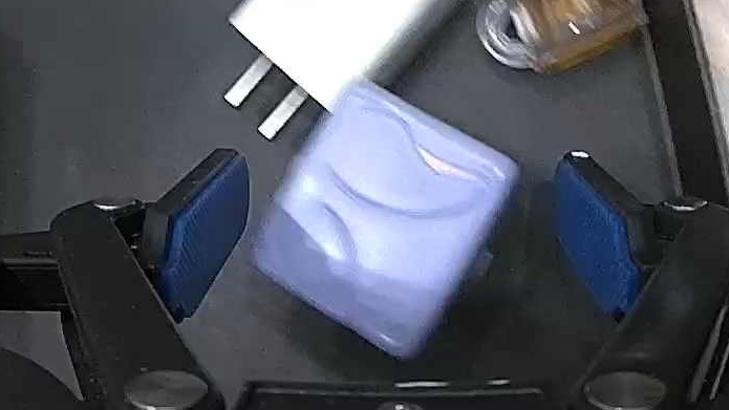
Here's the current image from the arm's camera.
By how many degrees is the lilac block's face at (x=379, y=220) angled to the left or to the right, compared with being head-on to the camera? 13 degrees left.
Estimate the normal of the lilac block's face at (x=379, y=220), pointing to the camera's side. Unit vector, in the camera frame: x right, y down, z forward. (-0.24, -0.08, -0.97)
